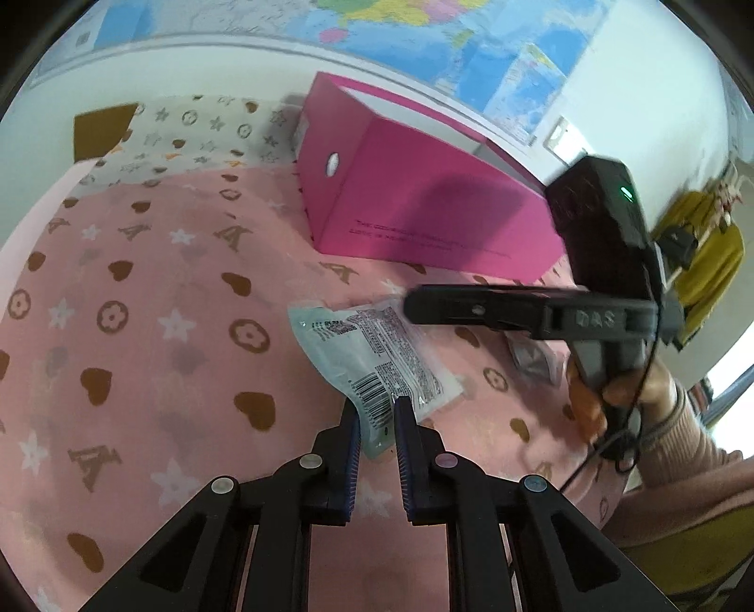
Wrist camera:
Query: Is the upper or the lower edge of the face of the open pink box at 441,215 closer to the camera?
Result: upper
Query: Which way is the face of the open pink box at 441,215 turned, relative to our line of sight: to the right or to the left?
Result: right
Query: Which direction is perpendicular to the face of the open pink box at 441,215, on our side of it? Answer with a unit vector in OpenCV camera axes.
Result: (0.28, 0.79, -0.54)
